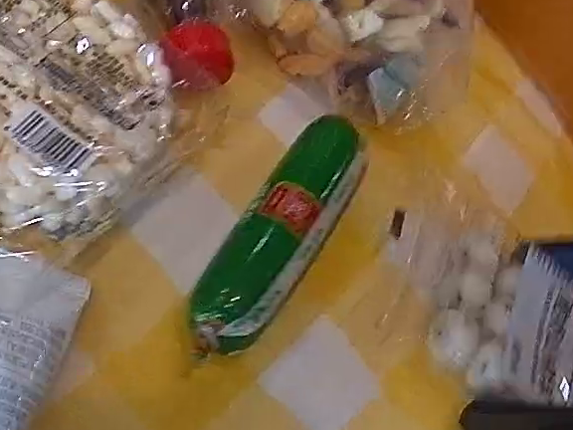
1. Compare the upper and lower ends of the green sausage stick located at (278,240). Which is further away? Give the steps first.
Ends: lower (199,355); upper (351,122)
Axis, upper to lower (right, down, forward): (-0.46, 0.67, -0.58)
Result: the upper end
